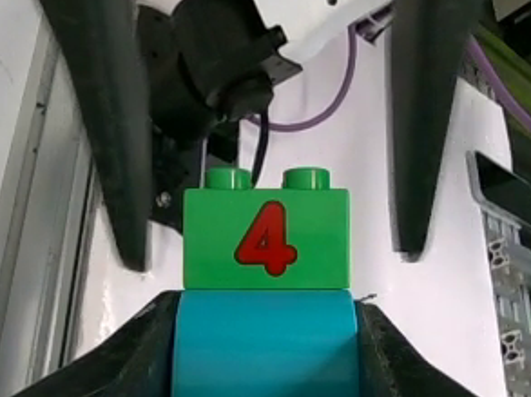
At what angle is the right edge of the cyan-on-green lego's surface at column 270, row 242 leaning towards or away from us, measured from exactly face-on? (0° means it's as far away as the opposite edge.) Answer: away by 2°
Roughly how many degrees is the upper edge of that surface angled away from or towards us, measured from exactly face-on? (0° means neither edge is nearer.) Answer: away by 4°
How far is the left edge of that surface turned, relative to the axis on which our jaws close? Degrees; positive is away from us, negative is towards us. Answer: -4
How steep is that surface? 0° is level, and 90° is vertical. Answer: 43°
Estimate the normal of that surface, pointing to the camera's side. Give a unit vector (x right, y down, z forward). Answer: x=0.02, y=-0.12, z=-0.99
